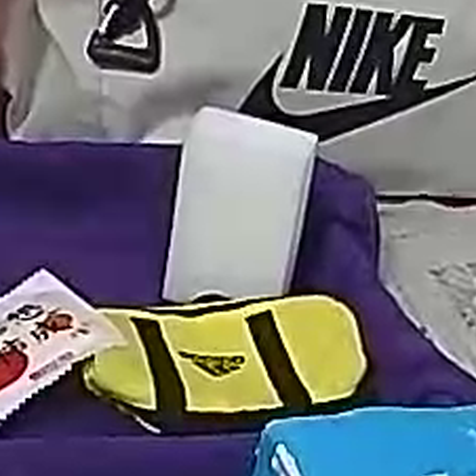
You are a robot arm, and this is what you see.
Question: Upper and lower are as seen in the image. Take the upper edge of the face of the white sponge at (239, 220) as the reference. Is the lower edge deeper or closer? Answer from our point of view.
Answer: Deeper

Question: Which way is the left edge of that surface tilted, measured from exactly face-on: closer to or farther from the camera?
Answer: Farther from the camera

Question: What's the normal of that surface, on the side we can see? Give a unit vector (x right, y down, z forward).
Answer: (-0.19, 0.37, -0.91)

